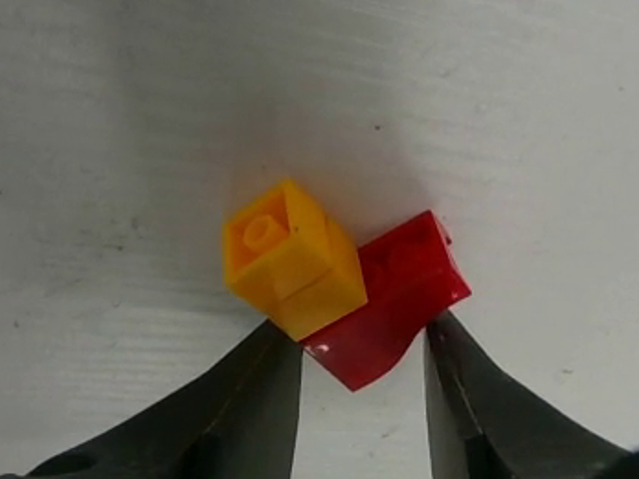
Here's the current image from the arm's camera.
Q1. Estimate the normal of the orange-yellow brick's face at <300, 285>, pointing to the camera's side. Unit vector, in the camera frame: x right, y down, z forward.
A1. [0.08, 0.62, -0.78]

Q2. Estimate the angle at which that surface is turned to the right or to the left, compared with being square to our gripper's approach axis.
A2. To the right by 9 deg.

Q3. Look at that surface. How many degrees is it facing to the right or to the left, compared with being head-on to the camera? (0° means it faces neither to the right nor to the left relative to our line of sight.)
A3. To the right by 5 deg.

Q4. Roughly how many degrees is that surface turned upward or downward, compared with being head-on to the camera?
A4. Downward by 42 deg.

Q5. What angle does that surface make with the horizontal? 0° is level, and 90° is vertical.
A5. 3 deg.

